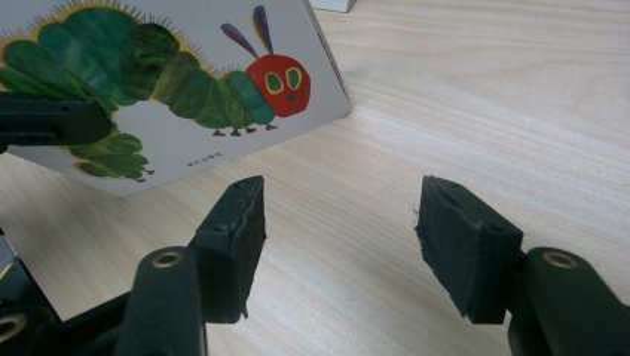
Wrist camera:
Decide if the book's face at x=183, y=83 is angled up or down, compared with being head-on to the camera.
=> Down
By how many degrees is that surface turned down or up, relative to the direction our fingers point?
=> 42 degrees down
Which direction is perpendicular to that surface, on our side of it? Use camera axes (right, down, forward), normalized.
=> (0.15, 0.85, -0.50)
